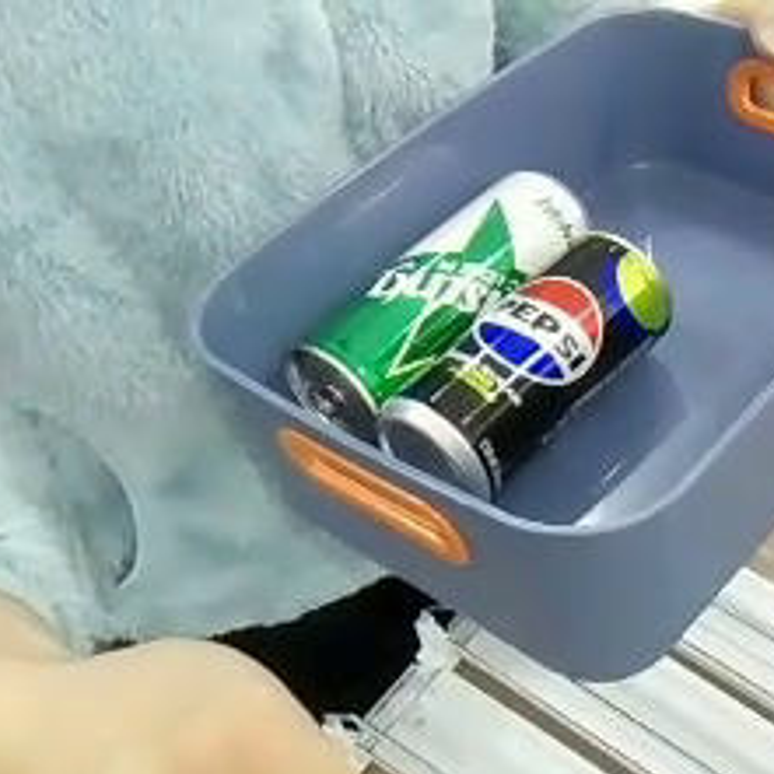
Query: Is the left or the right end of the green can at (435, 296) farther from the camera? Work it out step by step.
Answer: Ends: left (307, 409); right (568, 187)
Axis, right to left (right, down, forward): x=-0.67, y=0.62, z=-0.41
Result: the right end
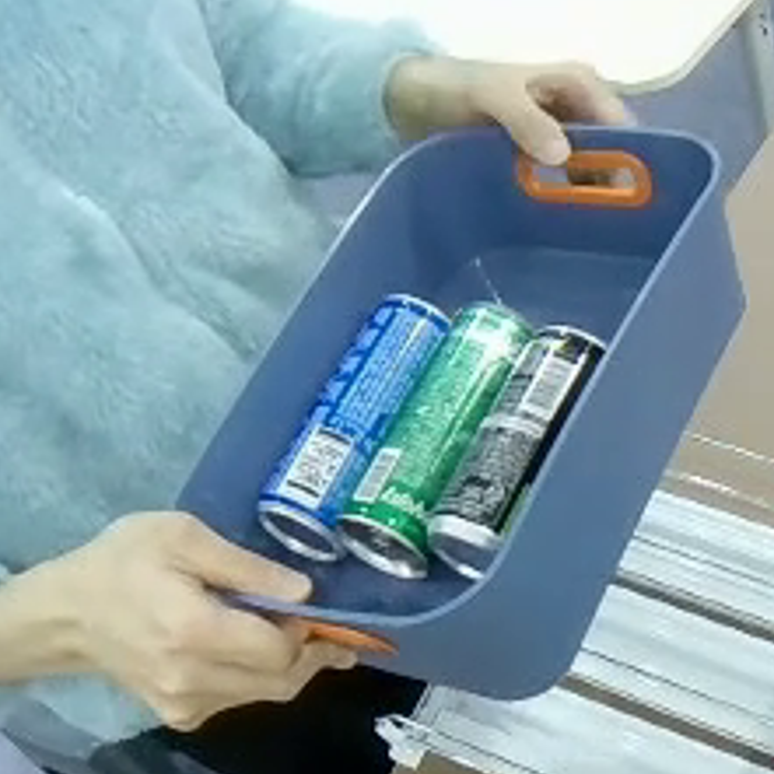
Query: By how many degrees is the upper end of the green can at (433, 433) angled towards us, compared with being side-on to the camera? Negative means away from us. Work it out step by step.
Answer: Ends: upper (505, 307); lower (366, 560)
Axis, lower to upper (right, down, forward): x=0.47, y=-0.83, z=0.30
Result: -17
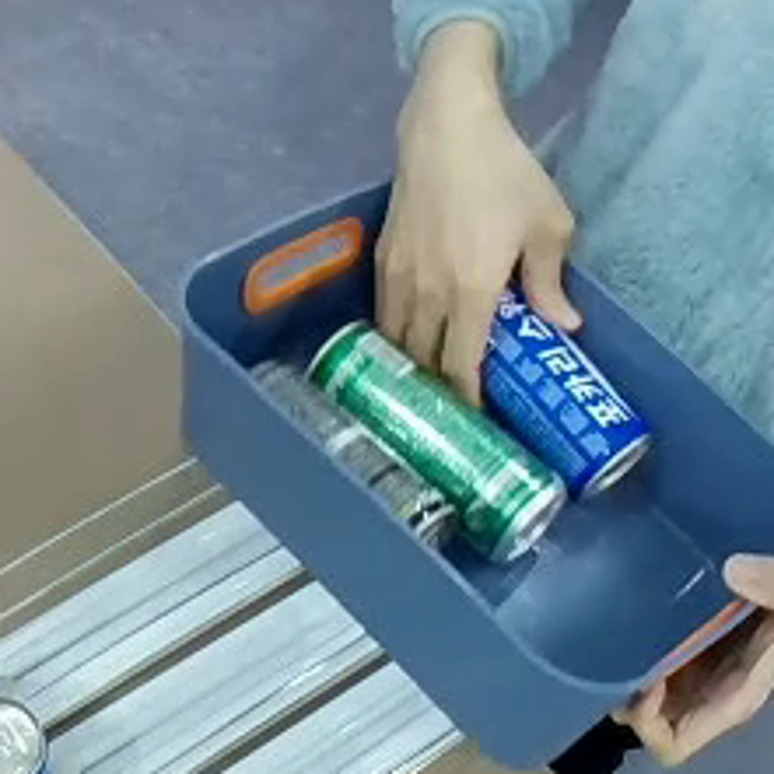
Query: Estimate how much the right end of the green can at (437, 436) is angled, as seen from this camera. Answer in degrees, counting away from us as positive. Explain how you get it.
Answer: Ends: right (544, 533); left (328, 341)
Axis, left to right (right, down, forward): x=0.71, y=0.63, z=-0.30
Result: -15
